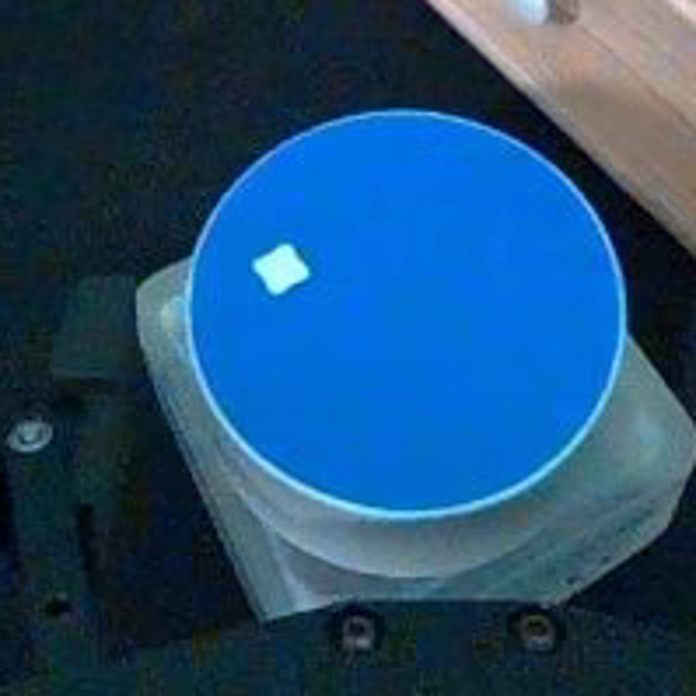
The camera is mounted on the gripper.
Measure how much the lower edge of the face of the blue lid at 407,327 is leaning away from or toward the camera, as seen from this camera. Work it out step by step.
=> Normal (right, down, forward): [-0.06, -0.39, -0.92]
Result: 24° toward
